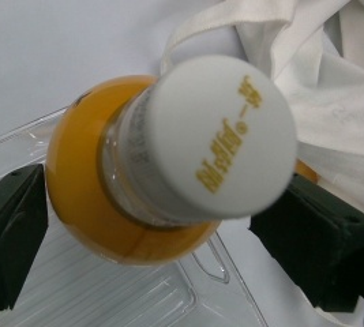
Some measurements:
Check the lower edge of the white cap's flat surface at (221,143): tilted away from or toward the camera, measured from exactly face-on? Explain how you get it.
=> Normal (right, down, forward): x=0.35, y=-0.14, z=-0.93
Result: toward
